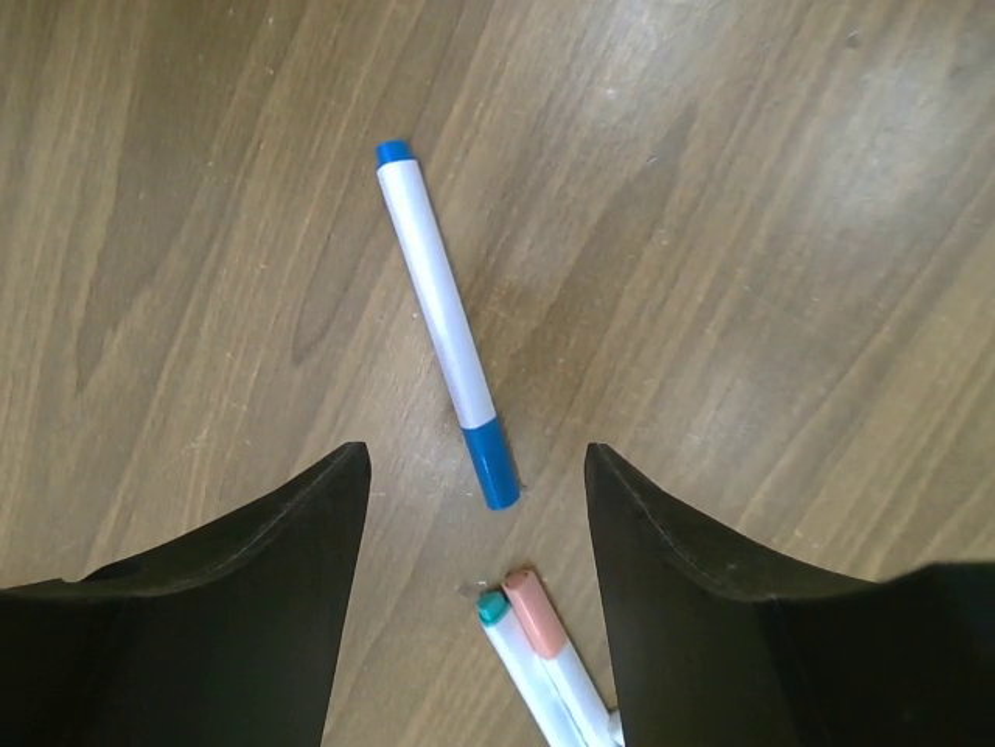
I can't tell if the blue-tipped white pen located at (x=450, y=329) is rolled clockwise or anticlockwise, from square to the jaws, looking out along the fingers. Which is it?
Anticlockwise.

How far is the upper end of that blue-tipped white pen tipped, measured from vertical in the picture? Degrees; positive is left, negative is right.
18

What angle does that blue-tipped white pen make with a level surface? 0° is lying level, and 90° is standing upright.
2°.

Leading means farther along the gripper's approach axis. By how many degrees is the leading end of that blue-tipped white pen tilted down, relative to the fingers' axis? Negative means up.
-49

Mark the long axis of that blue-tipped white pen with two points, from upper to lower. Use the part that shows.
(x=389, y=141) and (x=507, y=507)

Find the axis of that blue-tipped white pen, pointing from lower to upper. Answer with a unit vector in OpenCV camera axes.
(-0.30, -0.95, -0.13)

